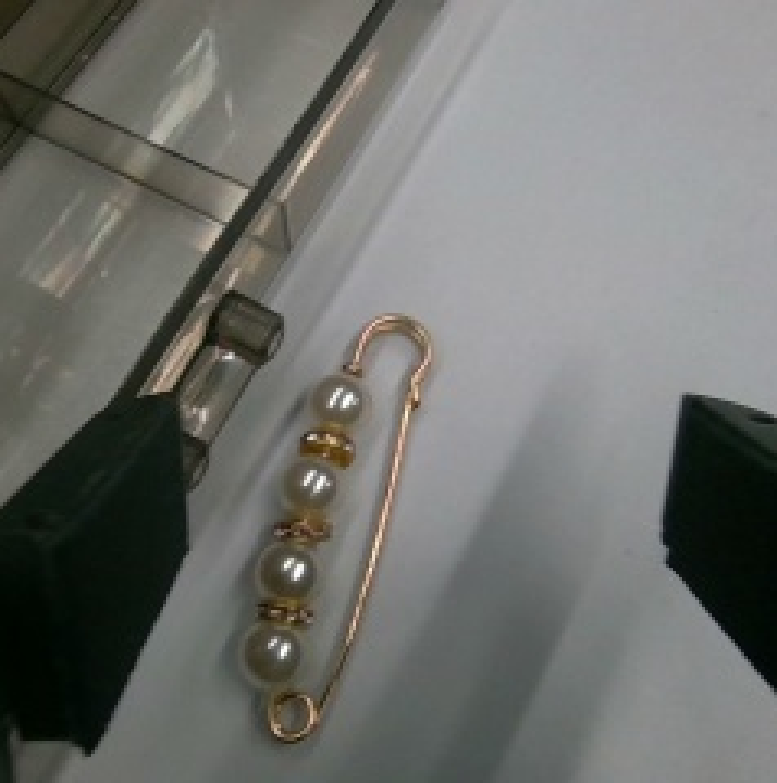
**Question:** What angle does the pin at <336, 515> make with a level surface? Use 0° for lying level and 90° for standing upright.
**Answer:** 1 degree

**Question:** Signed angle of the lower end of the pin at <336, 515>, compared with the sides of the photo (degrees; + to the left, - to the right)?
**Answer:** 17

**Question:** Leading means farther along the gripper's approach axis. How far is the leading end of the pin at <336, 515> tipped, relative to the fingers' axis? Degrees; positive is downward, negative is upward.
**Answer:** -54

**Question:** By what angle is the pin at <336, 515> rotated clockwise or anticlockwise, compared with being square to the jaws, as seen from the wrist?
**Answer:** clockwise by 20 degrees

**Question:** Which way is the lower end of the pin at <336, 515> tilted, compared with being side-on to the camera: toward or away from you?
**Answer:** toward

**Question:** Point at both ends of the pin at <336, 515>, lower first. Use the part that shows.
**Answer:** <269, 737> and <396, 314>

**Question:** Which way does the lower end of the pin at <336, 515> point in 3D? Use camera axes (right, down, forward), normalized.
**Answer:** [-0.27, 0.91, -0.32]

